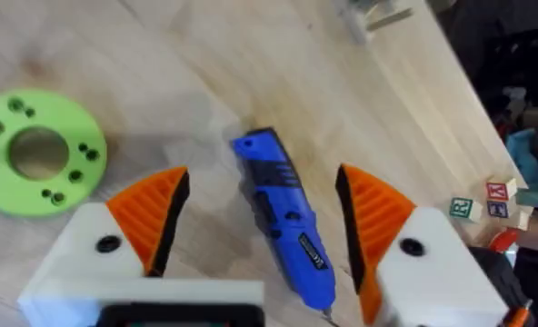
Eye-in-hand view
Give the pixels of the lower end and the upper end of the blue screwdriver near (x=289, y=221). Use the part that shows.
(x=331, y=325) and (x=253, y=130)
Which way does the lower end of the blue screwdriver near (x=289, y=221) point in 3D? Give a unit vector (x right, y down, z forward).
[0.36, 0.90, 0.23]
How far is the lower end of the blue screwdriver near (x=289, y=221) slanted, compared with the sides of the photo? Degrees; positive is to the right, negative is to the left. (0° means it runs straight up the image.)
22
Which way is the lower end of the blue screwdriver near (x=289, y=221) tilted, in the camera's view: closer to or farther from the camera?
farther
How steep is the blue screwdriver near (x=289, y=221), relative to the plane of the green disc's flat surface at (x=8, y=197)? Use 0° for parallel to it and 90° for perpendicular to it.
4°
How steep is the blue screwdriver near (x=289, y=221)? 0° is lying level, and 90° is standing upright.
3°
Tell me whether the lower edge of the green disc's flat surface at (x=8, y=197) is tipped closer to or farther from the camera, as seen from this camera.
farther
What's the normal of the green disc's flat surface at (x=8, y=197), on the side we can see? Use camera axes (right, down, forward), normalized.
[0.53, 0.08, -0.84]
